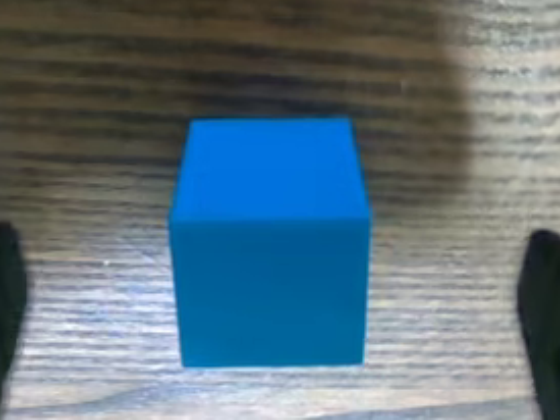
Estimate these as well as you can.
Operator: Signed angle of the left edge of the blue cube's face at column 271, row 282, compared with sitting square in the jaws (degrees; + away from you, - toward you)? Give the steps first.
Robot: Normal (right, down, forward): x=0.02, y=0.55, z=-0.83
Line between the fingertips: x=1.00, y=0.02, z=0.02
Result: -1
